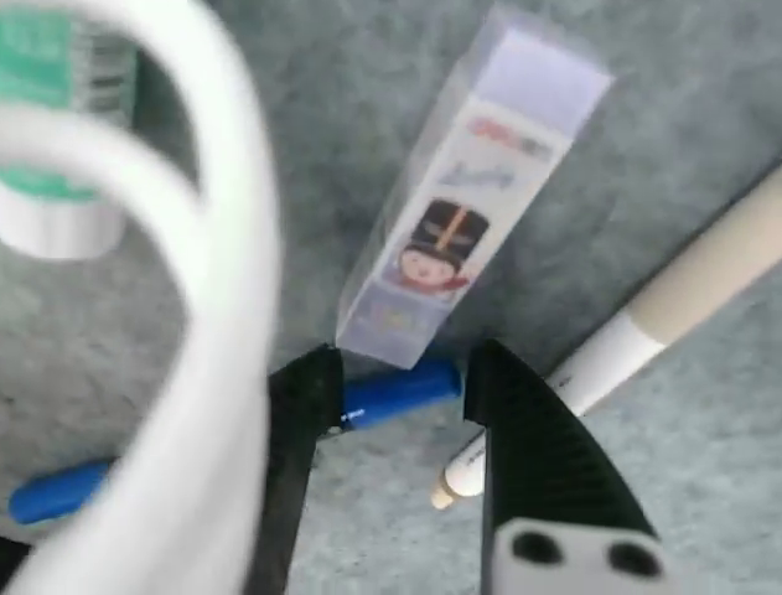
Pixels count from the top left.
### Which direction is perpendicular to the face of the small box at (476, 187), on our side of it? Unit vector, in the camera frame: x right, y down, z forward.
(-0.05, 0.64, -0.77)

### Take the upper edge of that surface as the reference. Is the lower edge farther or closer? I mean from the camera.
farther

